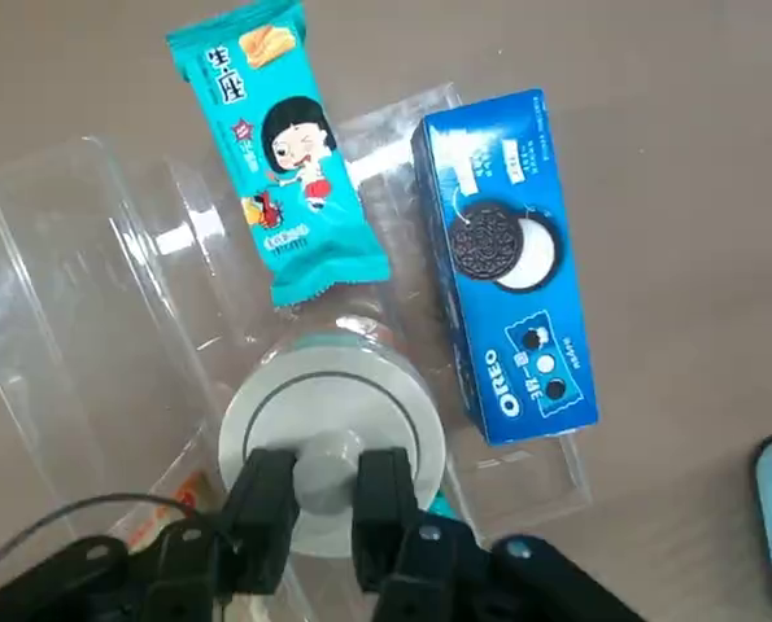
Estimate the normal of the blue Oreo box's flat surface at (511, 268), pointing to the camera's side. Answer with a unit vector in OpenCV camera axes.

[0.06, 0.12, -0.99]

